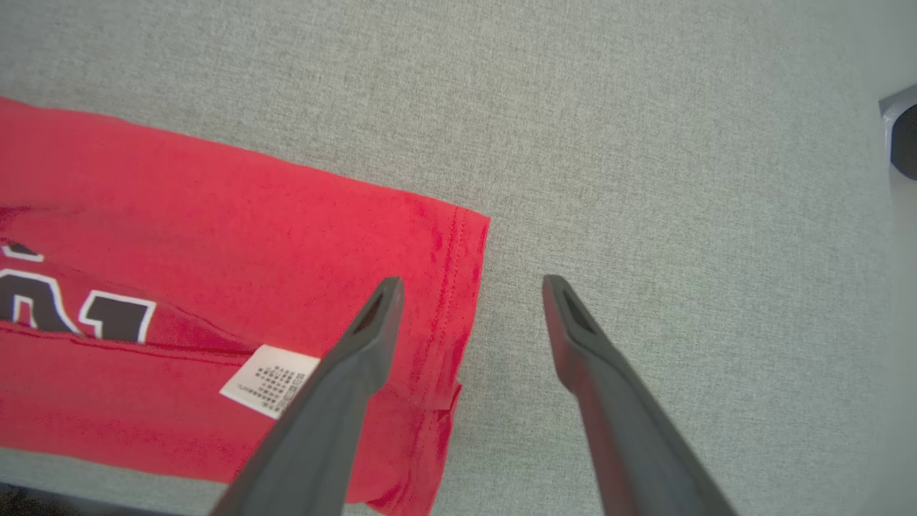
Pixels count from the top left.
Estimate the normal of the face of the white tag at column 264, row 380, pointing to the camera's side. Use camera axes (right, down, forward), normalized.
(0.11, -0.62, -0.78)
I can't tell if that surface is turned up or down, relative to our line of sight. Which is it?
up
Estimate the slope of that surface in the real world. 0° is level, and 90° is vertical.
32 deg
